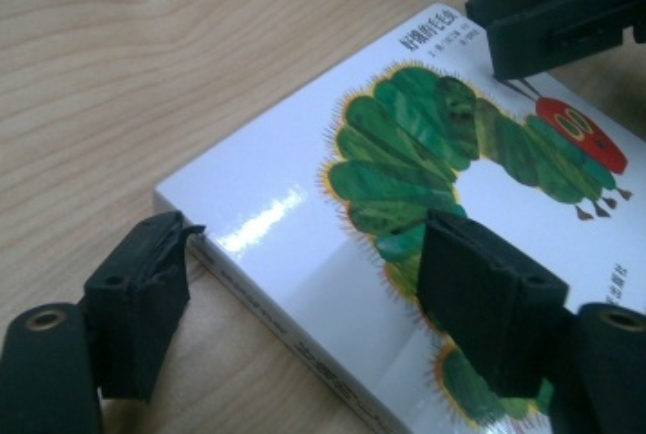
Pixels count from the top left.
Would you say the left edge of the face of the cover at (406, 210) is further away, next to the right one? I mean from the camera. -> Nope.
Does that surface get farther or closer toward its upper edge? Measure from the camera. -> Farther.
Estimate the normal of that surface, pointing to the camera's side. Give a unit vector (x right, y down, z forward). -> x=0.35, y=-0.48, z=-0.81
